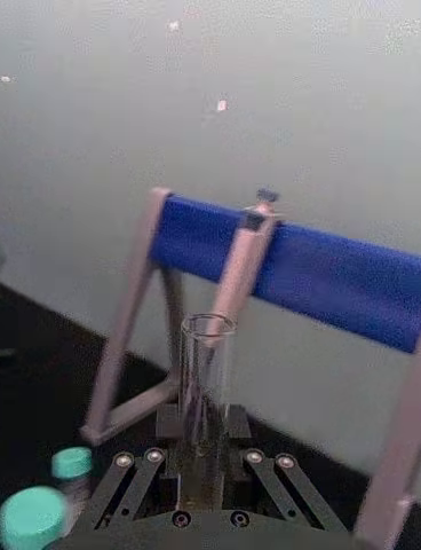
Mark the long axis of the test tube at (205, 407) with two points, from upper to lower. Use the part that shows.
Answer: (209, 314) and (201, 510)
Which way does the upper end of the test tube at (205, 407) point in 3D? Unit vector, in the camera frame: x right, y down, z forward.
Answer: x=0.04, y=-0.97, z=-0.23
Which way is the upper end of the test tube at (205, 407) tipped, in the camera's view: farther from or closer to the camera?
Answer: Closer to the camera
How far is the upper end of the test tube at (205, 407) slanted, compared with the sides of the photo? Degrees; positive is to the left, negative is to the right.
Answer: -2
